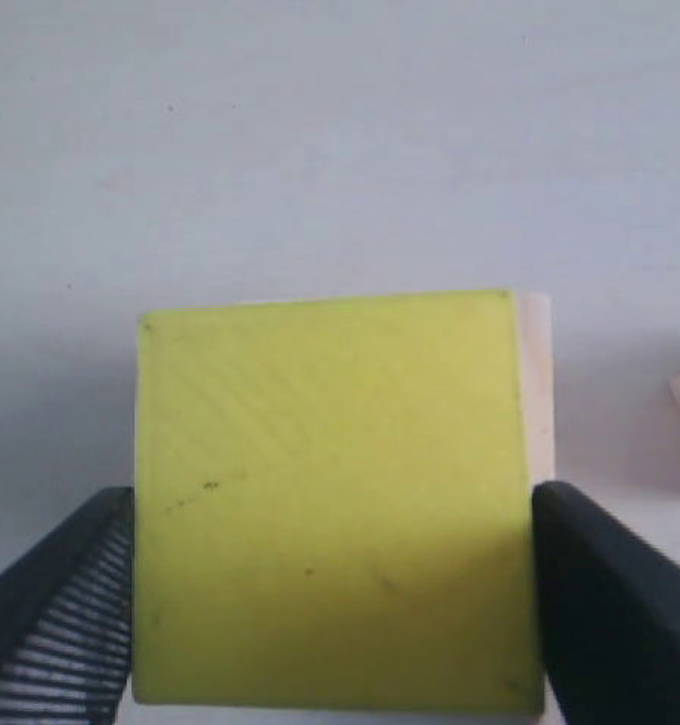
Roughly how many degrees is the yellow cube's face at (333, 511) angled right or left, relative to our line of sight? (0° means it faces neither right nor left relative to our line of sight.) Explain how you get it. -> Normal (right, down, forward): x=-0.09, y=-0.12, z=-0.99
Result: 6 deg left
